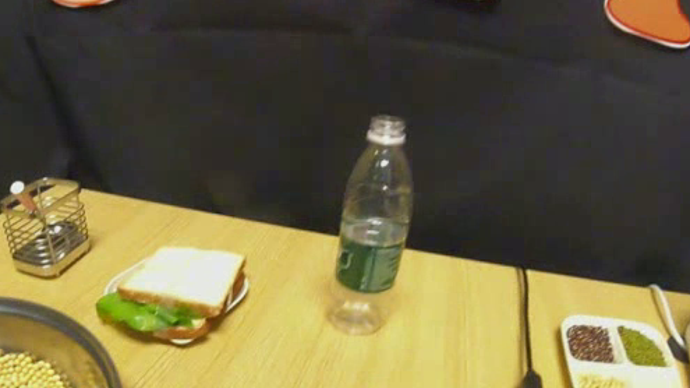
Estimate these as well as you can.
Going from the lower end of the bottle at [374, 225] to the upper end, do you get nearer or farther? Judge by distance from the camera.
nearer
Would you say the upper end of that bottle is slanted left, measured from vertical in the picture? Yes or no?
no
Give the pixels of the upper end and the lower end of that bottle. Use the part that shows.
[386, 115] and [352, 333]
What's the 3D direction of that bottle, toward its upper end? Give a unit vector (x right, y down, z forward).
(0.10, -0.96, -0.25)
